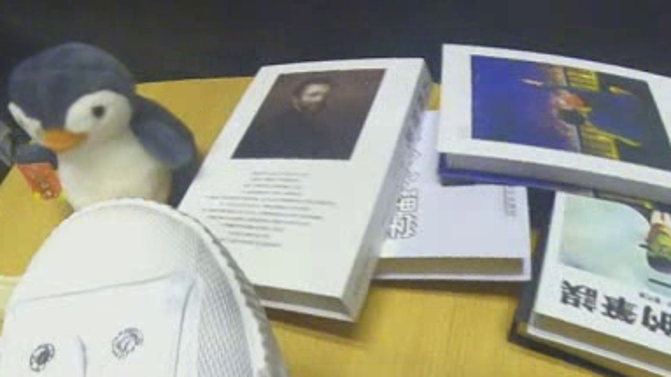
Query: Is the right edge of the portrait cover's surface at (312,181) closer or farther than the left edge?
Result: closer
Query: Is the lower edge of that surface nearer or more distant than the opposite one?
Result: nearer
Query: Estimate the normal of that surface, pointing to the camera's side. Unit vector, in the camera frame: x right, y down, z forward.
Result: x=-0.30, y=-0.66, z=-0.68
